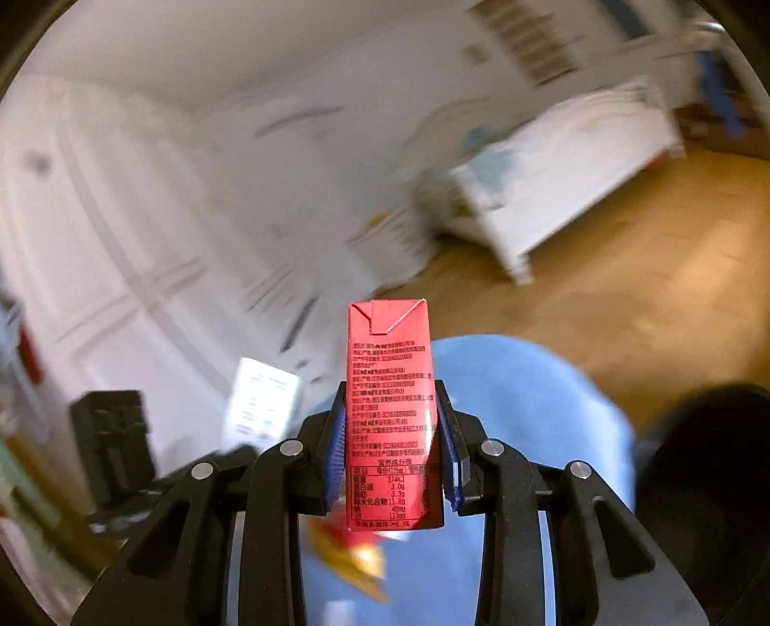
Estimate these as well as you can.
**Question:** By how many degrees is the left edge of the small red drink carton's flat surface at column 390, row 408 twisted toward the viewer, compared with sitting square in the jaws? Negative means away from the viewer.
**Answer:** -6

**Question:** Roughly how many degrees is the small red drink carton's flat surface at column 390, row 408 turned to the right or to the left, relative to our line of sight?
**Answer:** 5 deg to the left

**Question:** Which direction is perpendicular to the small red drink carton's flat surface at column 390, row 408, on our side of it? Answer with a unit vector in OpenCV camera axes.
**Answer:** x=-0.10, y=-0.44, z=-0.89

